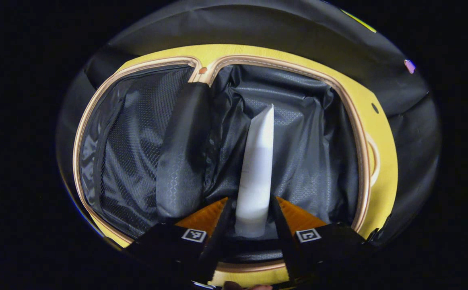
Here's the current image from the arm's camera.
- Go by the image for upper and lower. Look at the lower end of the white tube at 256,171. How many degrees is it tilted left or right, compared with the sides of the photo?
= 6° left
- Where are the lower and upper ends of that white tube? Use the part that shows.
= 249,237 and 263,103
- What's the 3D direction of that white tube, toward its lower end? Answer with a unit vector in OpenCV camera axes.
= [-0.14, 0.95, -0.28]
